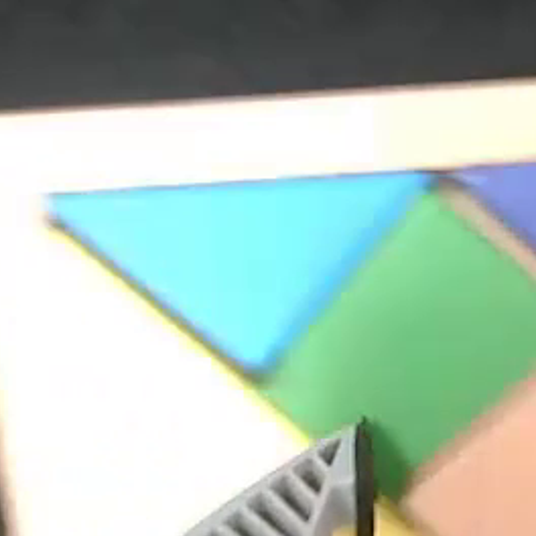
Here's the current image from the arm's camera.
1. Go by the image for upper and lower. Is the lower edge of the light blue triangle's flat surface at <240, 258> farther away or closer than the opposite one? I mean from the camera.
farther away
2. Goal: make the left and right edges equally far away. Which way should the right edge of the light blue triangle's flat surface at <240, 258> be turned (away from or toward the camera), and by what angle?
turn it away from the camera by 9 degrees
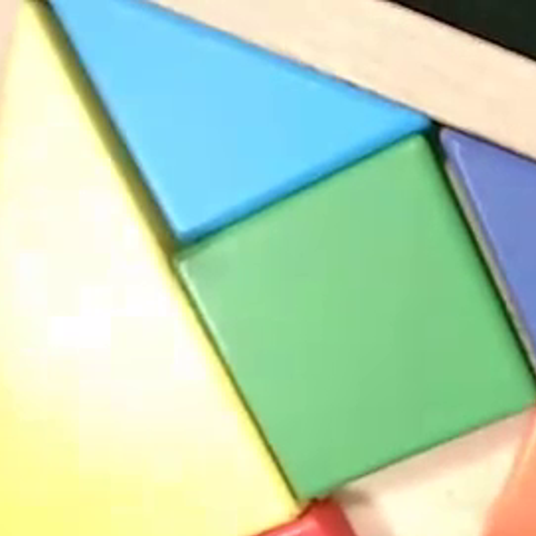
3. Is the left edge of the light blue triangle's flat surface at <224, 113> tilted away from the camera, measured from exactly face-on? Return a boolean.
true
